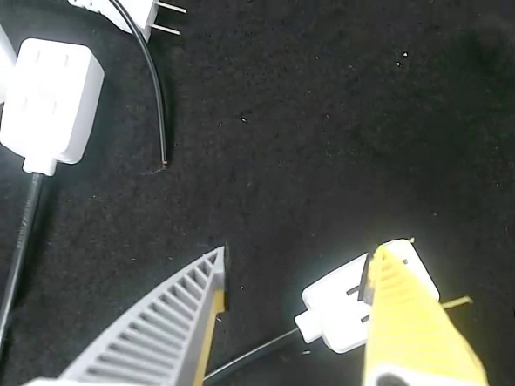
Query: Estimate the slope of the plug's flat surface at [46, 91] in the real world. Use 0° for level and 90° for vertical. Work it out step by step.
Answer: Normal (right, down, forward): (0.07, -0.21, -0.97)
Up: (0.05, -0.25, -0.97)
Result: 3 deg
